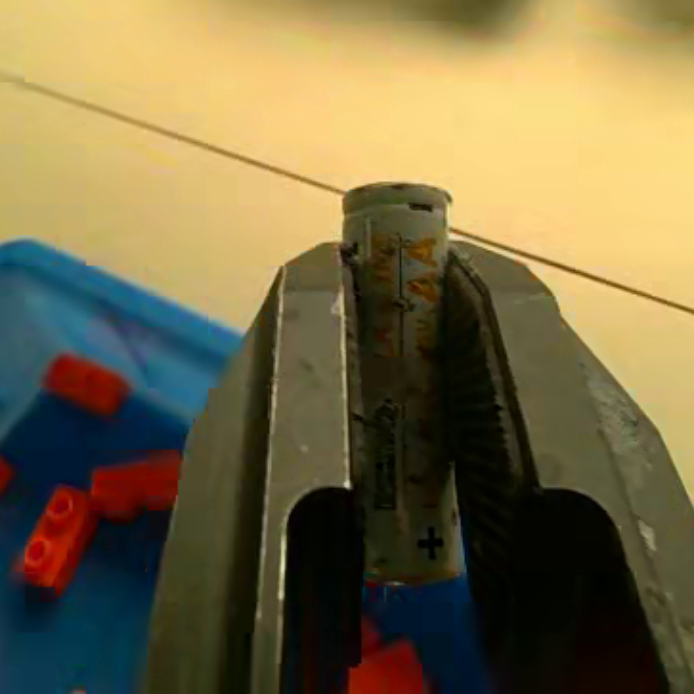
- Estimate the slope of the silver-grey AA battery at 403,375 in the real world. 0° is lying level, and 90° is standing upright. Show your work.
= Ends: upper 390,183; lower 416,584
Axis, lower to upper (right, down, forward): x=-0.05, y=-1.00, z=0.08
Up: x=-0.17, y=-0.52, z=-0.84
Result: 27°.
